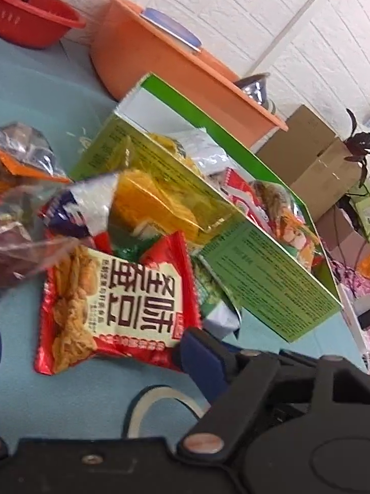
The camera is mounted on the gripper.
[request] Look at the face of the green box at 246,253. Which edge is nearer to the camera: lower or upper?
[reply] The upper edge.
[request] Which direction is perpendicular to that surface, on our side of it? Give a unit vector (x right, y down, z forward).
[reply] x=-0.09, y=0.58, z=-0.81
